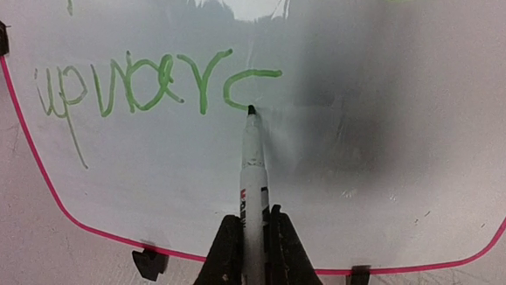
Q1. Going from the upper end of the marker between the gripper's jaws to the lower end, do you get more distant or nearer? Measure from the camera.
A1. Nearer

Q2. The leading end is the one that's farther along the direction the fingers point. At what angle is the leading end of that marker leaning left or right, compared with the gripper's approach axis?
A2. Left by 1 degree

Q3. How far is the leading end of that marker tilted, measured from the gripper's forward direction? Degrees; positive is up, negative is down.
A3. 2

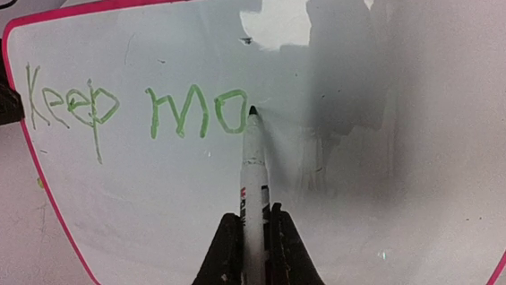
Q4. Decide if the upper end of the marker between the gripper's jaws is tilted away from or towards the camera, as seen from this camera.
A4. Away from the camera

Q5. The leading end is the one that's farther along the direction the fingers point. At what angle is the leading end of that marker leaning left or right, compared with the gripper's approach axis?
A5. Left by 1 degree

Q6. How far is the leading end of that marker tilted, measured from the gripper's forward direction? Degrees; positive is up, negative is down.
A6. -4

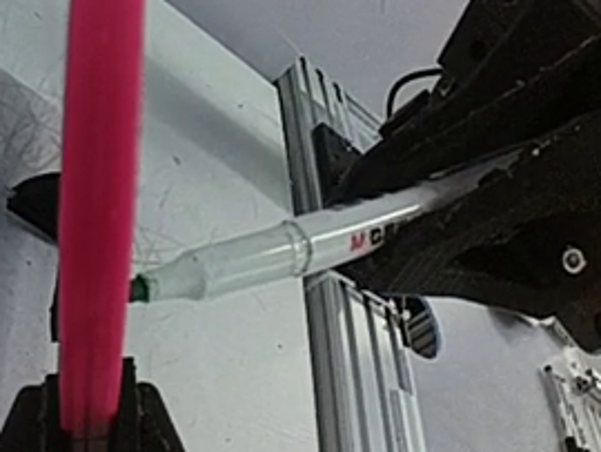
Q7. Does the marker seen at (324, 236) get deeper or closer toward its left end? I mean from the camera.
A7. Closer

